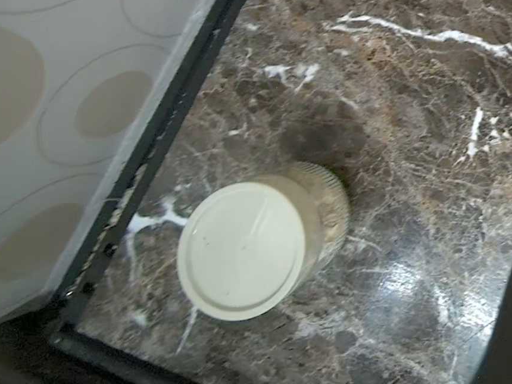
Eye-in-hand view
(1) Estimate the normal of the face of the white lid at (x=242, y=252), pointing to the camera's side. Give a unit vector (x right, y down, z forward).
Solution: x=-0.54, y=0.20, z=-0.82
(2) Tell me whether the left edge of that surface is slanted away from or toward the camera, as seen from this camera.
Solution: Away from the camera.
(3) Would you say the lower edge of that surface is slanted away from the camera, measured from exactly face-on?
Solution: Yep.
